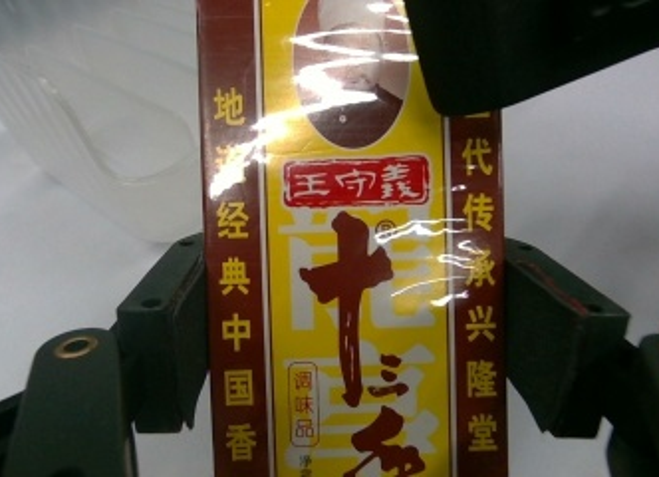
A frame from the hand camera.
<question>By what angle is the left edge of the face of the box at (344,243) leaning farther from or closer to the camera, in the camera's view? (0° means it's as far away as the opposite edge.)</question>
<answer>4° closer</answer>
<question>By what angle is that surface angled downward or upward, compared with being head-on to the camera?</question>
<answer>2° down</answer>
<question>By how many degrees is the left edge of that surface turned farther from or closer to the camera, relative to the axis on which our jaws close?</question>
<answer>1° farther</answer>
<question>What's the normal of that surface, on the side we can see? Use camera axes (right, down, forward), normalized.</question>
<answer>(0.04, 0.02, -1.00)</answer>
